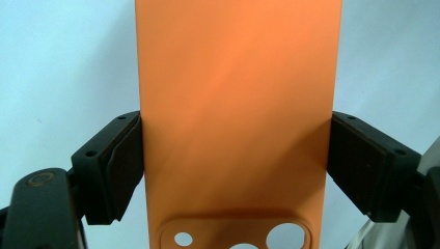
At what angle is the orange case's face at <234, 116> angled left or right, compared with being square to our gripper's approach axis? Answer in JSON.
{"direction": "right", "degrees": 1}
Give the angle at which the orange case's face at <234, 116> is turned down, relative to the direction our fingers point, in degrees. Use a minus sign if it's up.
-7
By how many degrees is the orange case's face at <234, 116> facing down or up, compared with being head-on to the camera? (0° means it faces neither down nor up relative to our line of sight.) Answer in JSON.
{"direction": "down", "degrees": 8}
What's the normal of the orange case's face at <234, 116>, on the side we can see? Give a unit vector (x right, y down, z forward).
(0.01, 0.18, -0.98)
